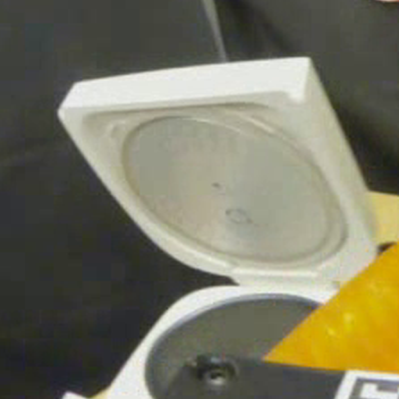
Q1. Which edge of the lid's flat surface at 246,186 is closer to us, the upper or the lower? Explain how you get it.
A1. Normal (right, down, forward): (-0.38, 0.75, -0.53)
Result: Upper

